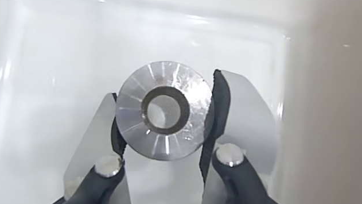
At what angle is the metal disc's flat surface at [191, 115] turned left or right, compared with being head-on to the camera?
5° right
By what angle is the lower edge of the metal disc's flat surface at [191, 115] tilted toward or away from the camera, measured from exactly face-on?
4° toward
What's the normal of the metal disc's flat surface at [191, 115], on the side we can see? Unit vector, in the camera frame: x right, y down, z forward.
(0.05, -0.12, -0.99)
